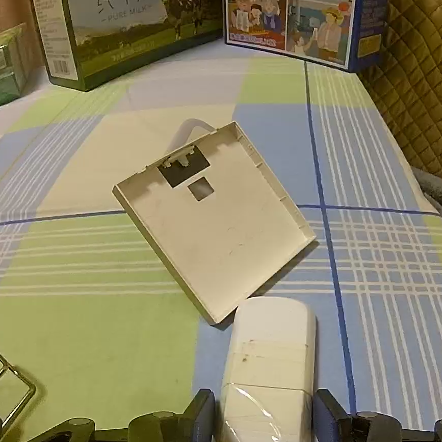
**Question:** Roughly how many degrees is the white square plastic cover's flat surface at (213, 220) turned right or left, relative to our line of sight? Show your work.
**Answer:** Normal (right, down, forward): [0.40, -0.34, -0.85]
Result: Right by 24°.

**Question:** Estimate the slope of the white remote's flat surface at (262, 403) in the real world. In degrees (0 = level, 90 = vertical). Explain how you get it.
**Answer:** Normal (right, down, forward): [-0.08, -0.72, -0.69]
Up: [-0.08, -0.75, -0.66]
Result: 2°.

